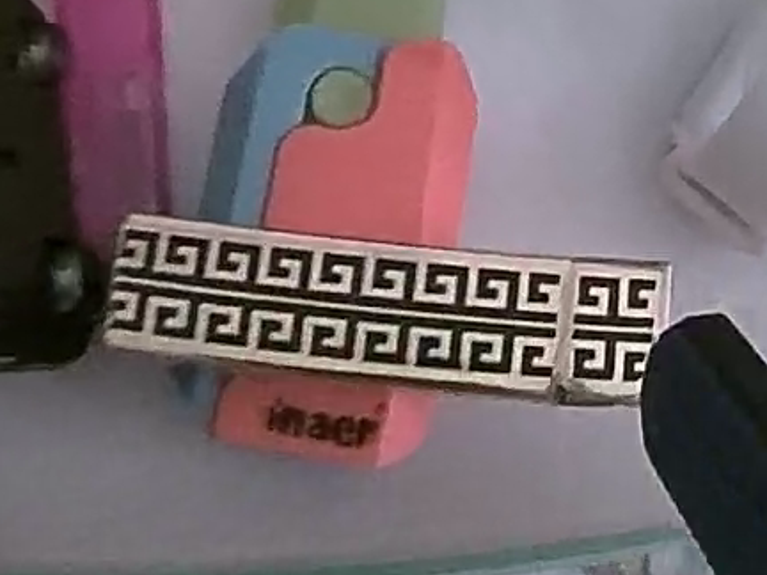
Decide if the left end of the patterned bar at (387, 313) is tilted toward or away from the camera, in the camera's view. toward
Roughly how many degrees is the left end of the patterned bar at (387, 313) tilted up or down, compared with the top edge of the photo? up by 6°
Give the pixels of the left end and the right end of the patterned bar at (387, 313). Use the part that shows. (109, 276) and (664, 337)
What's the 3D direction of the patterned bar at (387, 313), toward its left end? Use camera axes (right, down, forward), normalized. [-0.98, -0.12, -0.13]
